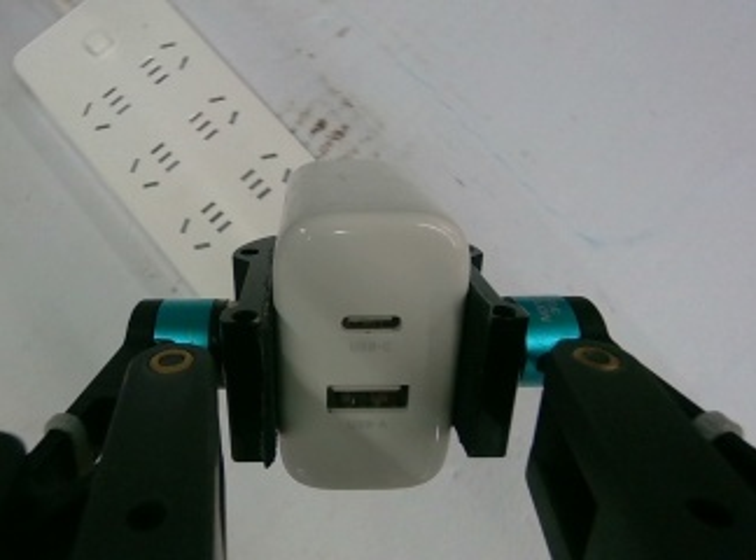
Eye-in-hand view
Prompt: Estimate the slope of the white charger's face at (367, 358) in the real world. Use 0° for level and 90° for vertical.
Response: 29°

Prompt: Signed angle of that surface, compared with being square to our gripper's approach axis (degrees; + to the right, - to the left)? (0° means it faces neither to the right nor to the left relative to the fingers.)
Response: 1

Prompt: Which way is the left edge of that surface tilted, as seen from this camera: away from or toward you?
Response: toward

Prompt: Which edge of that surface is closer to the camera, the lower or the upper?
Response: upper

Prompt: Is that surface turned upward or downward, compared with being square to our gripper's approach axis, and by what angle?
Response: 0°

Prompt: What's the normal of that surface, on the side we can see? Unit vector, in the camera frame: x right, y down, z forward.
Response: [0.16, 0.32, -0.94]

